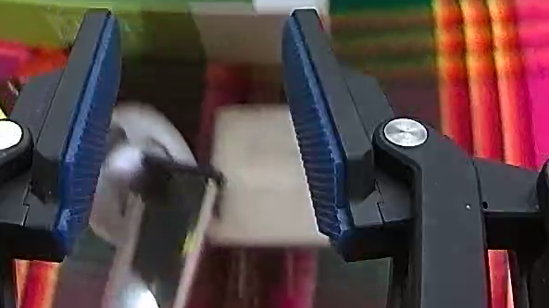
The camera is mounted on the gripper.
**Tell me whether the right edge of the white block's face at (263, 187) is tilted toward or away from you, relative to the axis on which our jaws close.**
toward

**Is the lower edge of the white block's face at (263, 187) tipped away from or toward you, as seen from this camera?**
toward

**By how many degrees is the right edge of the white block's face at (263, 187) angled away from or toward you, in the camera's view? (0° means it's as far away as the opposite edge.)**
toward by 2 deg

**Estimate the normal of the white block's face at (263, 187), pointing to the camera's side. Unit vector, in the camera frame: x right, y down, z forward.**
[-0.03, -0.24, -0.97]

